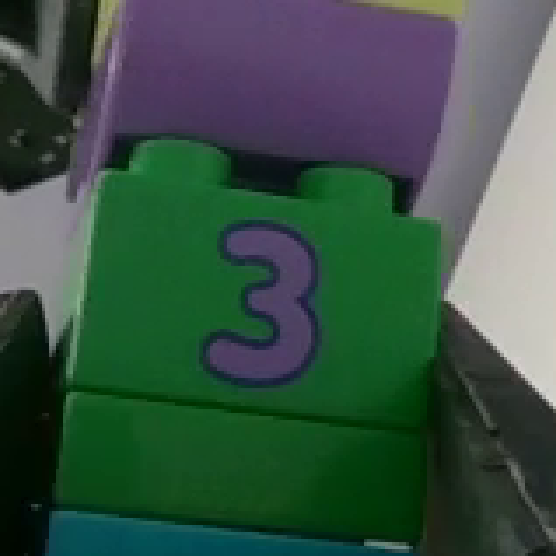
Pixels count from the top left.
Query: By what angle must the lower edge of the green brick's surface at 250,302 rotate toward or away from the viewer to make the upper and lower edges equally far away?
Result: Turn it away from the viewer by 4°
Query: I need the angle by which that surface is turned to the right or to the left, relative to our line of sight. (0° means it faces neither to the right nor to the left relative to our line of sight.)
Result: To the right by 6°
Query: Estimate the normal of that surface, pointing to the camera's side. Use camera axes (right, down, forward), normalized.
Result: x=0.13, y=-0.09, z=-0.99
